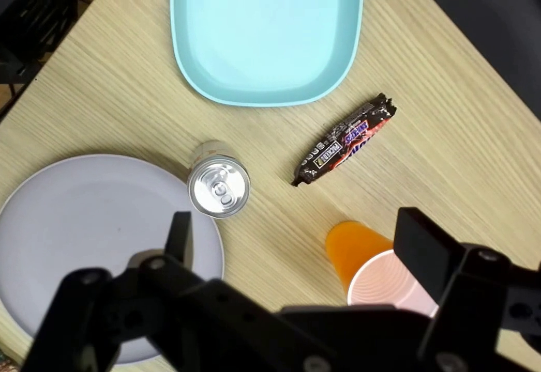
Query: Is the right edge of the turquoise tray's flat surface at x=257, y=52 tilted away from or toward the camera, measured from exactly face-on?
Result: Away
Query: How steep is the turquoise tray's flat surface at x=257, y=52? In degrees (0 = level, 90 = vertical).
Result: 1°
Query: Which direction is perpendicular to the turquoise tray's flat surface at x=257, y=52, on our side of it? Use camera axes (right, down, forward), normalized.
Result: [0.19, 0.25, -0.95]
